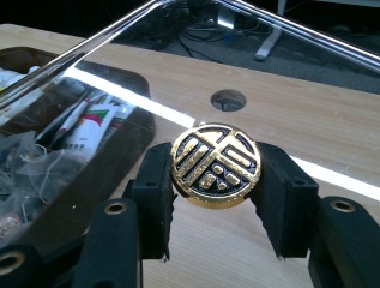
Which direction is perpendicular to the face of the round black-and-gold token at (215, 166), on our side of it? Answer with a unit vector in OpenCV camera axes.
x=-0.10, y=-0.41, z=-0.90

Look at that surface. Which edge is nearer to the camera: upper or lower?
The lower edge

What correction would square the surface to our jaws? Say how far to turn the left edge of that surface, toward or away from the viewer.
Turn it 6 degrees toward the viewer

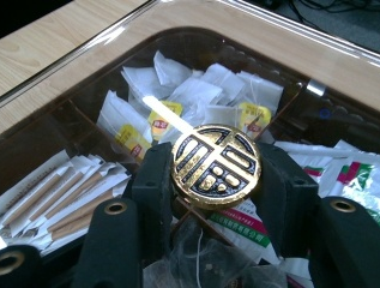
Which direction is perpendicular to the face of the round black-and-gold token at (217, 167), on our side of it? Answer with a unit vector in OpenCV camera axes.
x=-0.10, y=-0.54, z=-0.83

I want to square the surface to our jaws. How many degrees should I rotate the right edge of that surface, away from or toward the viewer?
Turn it 6 degrees away from the viewer

